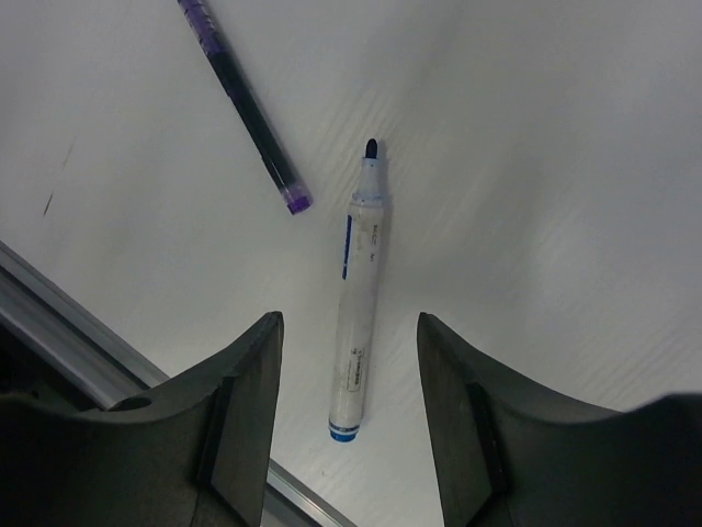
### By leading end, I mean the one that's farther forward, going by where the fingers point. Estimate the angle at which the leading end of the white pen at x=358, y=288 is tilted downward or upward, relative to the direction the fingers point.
56 deg up

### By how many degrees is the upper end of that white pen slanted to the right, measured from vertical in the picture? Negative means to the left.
5

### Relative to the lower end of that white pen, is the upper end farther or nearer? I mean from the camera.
Nearer

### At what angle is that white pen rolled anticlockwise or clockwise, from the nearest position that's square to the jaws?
7 deg clockwise

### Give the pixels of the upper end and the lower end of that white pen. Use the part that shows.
x=373, y=139 and x=344, y=442

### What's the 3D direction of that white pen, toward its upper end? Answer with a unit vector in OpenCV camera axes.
(0.09, -0.96, -0.27)

